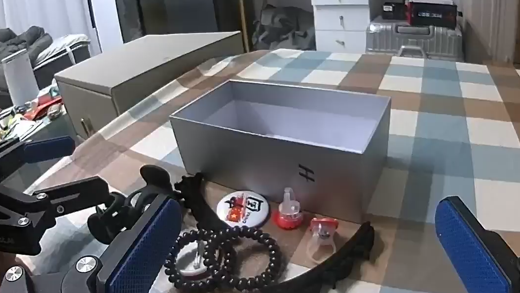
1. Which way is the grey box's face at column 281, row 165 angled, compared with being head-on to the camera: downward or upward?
downward
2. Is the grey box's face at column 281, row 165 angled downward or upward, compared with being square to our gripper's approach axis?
downward
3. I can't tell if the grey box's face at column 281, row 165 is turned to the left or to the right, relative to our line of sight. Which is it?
to the left
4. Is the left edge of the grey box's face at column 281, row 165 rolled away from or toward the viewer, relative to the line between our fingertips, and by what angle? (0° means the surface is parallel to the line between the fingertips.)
24 degrees away from the viewer
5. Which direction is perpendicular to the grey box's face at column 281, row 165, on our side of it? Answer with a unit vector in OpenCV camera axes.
(-0.53, 0.50, -0.69)
